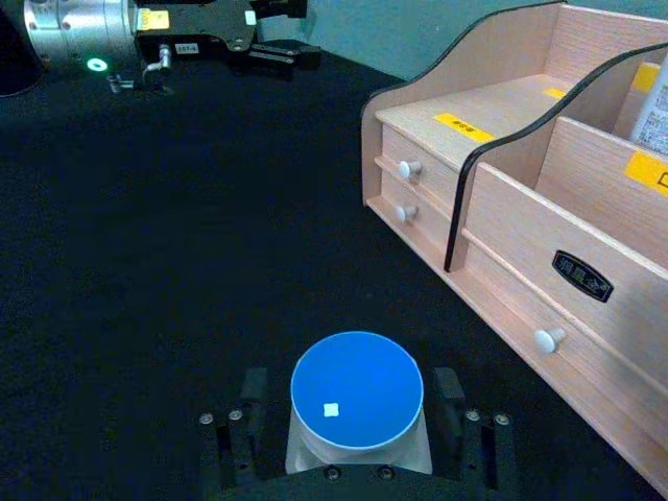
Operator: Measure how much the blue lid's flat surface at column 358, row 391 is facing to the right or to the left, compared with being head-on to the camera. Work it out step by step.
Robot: Normal (right, down, forward): (-0.04, -0.77, -0.64)
Result: 0 degrees
